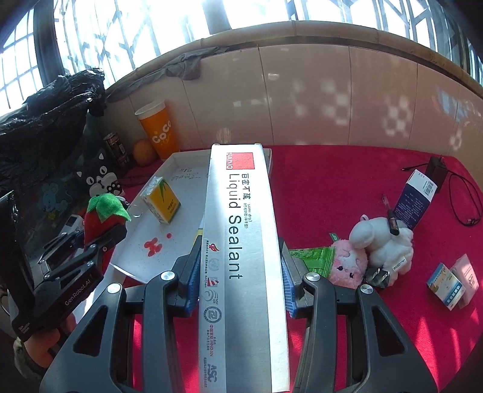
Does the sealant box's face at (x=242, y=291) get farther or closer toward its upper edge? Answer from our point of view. Farther
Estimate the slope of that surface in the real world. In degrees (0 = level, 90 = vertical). 13°
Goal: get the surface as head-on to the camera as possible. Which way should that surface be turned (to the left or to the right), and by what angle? Turn it 2° left
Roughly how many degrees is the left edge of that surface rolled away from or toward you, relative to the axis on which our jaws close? 1° toward
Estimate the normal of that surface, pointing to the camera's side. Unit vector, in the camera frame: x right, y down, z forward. x=0.03, y=-0.68, z=-0.73
